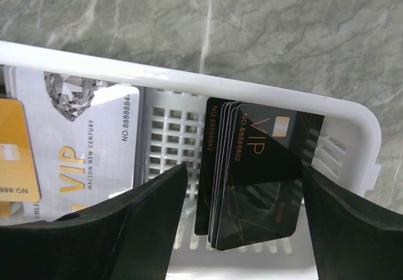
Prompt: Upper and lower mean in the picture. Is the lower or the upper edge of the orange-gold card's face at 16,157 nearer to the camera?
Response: the upper edge

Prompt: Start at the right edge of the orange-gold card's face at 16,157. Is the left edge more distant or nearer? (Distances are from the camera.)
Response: more distant

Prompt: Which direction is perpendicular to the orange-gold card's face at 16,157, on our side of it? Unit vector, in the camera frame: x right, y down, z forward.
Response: x=-0.11, y=0.30, z=-0.95

